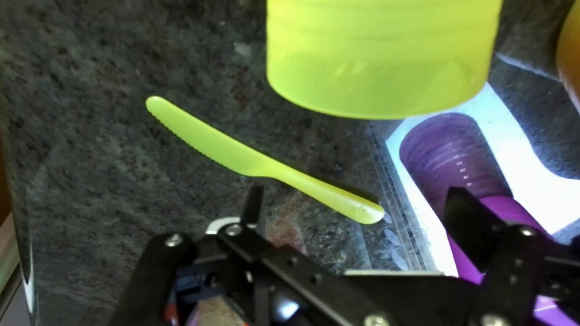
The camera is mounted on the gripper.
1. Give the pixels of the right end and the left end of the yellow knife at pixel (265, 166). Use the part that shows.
(381, 219) and (141, 109)
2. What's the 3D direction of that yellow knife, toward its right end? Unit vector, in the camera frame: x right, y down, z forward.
[0.83, 0.40, 0.40]
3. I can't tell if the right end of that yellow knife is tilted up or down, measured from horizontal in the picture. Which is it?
Down
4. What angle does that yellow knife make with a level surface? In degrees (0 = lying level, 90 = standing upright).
2 deg
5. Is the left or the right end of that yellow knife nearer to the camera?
Left
